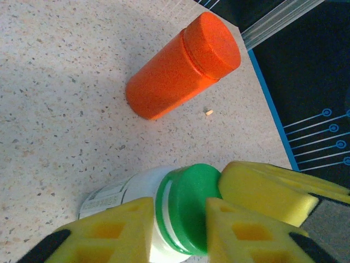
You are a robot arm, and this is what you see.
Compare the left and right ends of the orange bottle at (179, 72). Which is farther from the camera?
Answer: left
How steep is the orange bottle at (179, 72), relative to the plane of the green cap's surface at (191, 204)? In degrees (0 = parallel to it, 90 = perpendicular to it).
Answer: 88°
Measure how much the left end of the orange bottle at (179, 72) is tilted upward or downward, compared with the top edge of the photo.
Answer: 38° down
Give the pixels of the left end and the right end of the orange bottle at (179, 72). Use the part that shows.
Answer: (132, 109) and (230, 31)
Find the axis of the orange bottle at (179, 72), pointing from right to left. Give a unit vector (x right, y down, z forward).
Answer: [-0.66, 0.35, 0.66]
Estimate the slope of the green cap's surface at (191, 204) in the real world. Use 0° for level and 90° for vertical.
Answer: 2°
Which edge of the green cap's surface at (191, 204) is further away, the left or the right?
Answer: right
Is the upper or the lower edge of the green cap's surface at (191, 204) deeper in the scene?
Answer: upper
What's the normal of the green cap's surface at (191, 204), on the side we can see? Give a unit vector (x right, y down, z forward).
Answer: [0.63, -0.35, -0.69]
